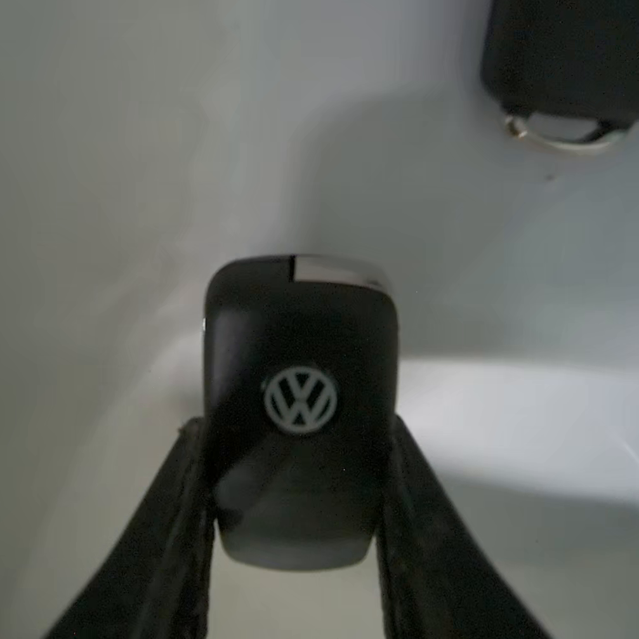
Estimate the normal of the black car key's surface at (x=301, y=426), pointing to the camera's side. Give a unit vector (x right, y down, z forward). (0.07, 0.30, -0.95)
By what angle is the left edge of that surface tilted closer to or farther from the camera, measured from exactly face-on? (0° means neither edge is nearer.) closer by 2°
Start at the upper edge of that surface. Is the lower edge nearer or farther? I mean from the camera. farther
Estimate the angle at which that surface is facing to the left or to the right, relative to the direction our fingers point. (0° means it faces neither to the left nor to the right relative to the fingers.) 0°
